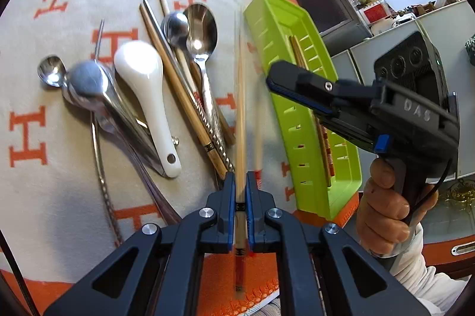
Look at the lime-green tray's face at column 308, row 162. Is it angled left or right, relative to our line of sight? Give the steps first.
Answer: Normal (right, down, forward): x=-0.84, y=0.24, z=-0.49
Result: Left
